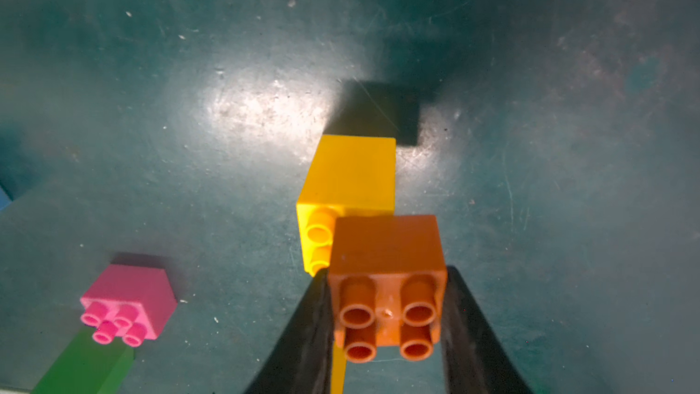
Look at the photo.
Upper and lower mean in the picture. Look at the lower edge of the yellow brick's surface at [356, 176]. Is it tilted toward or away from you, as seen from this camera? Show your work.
Normal (right, down, forward): [0.04, -0.72, -0.69]
Result: Toward
